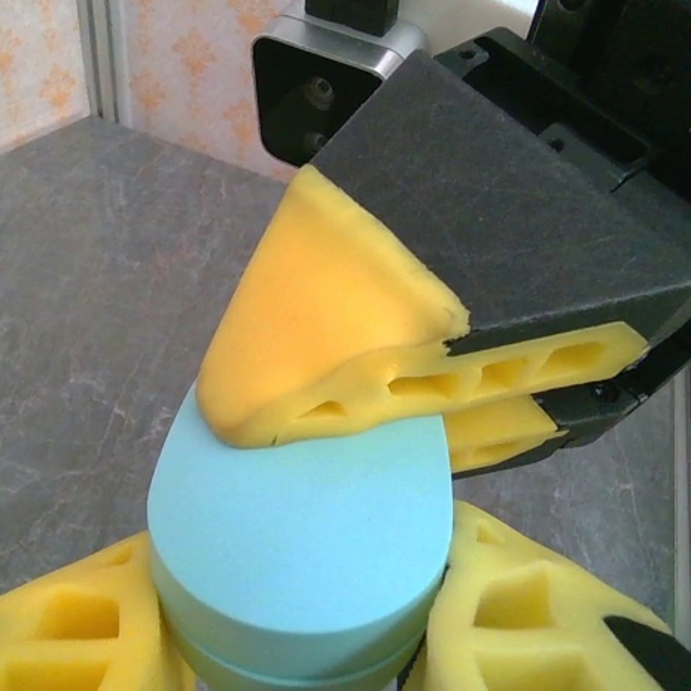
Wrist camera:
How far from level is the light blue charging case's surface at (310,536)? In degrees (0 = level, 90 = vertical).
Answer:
7 degrees
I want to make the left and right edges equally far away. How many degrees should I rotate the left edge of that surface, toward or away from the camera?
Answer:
turn it 3 degrees away from the camera
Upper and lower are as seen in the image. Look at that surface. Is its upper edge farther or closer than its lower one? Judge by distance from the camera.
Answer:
farther
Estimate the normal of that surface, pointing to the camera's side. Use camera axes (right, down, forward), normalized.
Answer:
[0.07, -0.77, -0.64]
